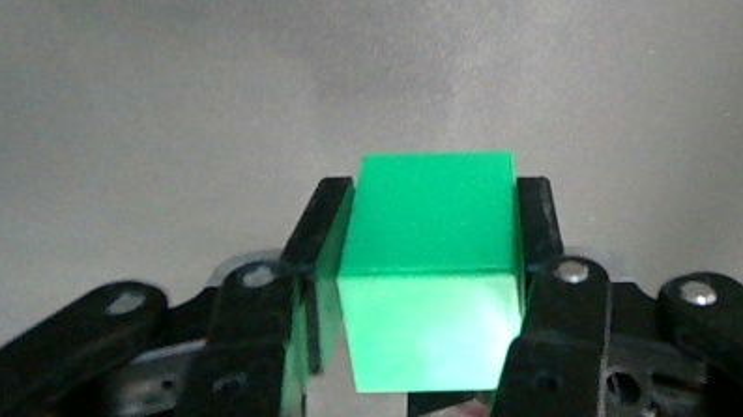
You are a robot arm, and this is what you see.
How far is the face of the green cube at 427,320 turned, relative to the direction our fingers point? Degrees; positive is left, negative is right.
-2
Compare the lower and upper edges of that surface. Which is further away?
Lower.
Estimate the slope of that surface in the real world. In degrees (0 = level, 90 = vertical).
14°.
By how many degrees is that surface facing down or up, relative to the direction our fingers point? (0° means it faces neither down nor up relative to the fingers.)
Down by 19°.
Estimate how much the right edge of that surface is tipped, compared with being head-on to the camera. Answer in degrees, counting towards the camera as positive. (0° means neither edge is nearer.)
2
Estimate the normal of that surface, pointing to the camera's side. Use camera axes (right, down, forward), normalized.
x=-0.09, y=0.66, z=-0.75
